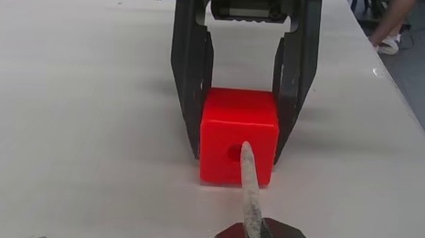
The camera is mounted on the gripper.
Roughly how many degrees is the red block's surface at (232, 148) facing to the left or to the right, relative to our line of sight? 0 deg
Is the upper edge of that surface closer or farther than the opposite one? closer
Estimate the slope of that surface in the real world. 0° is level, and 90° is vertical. 83 deg
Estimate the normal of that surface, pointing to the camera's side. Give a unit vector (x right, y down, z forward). (-0.05, 0.44, -0.90)
